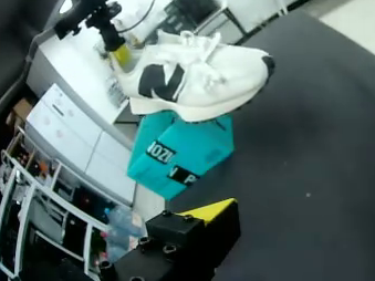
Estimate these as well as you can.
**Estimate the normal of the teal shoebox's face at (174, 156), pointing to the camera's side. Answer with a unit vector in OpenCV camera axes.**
[-0.06, 0.66, -0.74]

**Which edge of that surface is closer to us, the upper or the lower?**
The upper edge.

